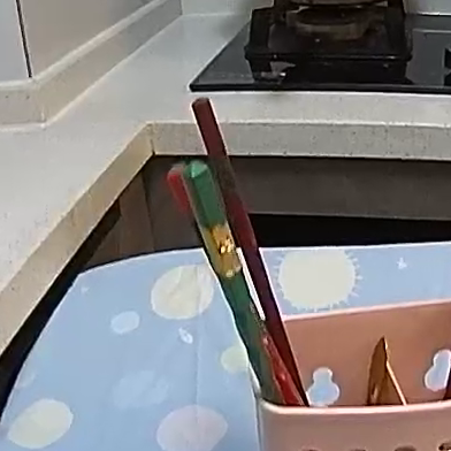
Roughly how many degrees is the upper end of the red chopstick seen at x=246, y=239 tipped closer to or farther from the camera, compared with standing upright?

farther by 11 degrees

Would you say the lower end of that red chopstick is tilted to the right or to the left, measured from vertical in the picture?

right

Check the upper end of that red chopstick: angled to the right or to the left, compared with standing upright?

left

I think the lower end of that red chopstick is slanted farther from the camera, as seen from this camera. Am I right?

yes

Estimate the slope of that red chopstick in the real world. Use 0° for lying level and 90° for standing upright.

73 degrees

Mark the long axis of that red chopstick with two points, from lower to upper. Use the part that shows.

x=293, y=380 and x=199, y=97

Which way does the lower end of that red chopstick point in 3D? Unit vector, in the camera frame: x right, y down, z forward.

x=0.31, y=0.91, z=0.29

